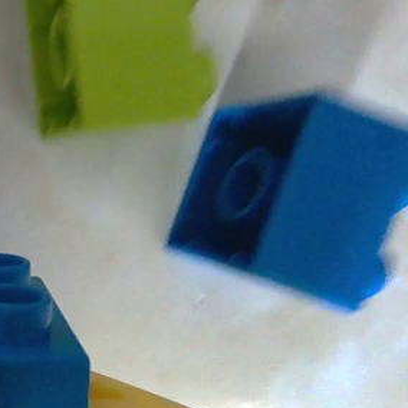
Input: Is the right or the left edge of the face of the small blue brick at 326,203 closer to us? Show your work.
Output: Normal (right, down, forward): (0.45, 0.06, -0.89)
Result: left
